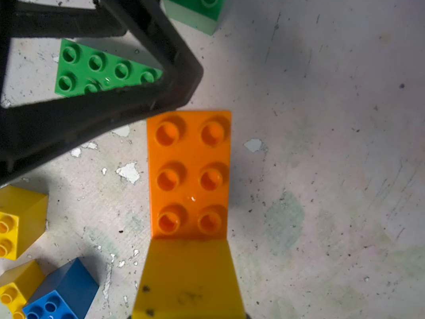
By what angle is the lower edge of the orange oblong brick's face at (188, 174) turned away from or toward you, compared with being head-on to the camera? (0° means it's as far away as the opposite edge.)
11 deg away.

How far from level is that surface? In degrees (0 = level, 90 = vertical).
5 deg.

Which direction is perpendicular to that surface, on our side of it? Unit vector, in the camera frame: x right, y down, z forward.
x=0.12, y=0.13, z=-0.98

